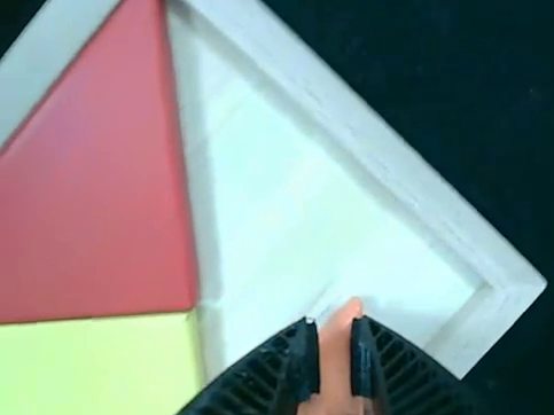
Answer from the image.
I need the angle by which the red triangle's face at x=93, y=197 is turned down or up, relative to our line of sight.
6° down

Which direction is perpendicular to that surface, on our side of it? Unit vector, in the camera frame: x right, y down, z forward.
[-0.03, 0.10, -0.99]

